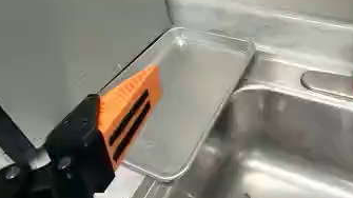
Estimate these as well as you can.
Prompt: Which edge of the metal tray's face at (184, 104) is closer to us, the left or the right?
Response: Right.

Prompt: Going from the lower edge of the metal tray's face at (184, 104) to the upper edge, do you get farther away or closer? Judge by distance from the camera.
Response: Farther away.

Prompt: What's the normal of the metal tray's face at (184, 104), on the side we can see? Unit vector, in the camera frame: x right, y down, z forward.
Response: (-0.22, -0.65, -0.73)

